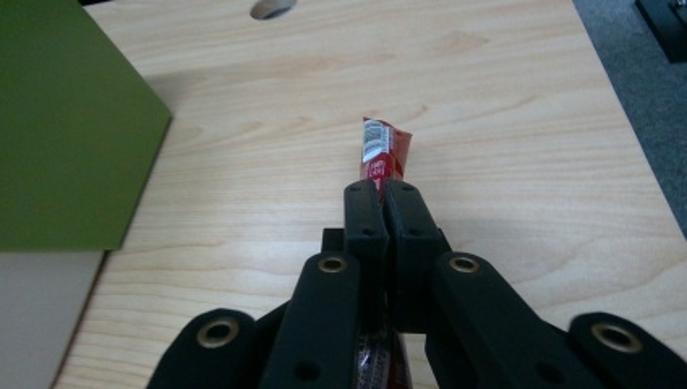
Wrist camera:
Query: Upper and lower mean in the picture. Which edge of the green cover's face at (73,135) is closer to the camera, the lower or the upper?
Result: Lower
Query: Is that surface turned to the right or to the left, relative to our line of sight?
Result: Right
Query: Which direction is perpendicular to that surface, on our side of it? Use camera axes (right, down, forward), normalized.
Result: [0.97, -0.11, -0.19]
